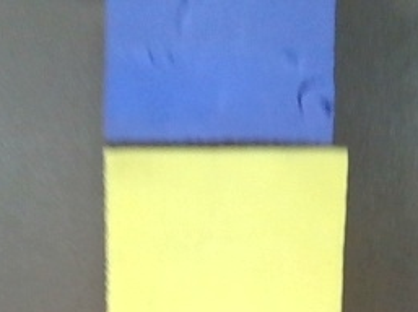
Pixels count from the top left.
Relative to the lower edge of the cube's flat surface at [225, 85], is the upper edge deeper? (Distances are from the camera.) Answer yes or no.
Yes
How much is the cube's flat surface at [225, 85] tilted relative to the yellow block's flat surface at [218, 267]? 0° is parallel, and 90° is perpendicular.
3 deg
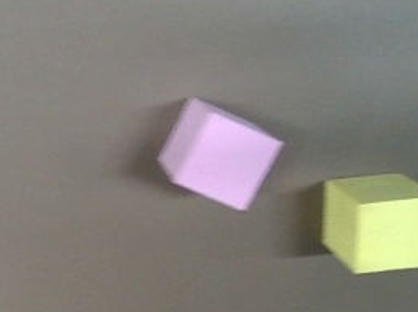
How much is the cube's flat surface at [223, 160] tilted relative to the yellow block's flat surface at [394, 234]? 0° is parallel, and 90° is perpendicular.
1 deg
